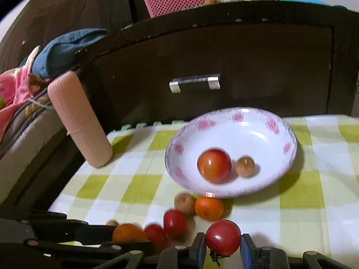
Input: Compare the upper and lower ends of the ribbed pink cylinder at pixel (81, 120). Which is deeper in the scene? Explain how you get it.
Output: Ends: lower (104, 164); upper (61, 75)
Axis, upper to lower (right, down, forward): (0.24, 0.83, 0.50)
Result: The lower end.
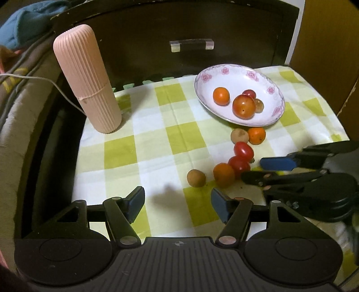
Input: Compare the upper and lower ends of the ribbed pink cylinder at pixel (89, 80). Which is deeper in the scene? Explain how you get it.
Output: Ends: lower (112, 131); upper (70, 29)
Axis, upper to lower (right, down, forward): (0.02, 0.56, 0.83)
Result: The lower end.
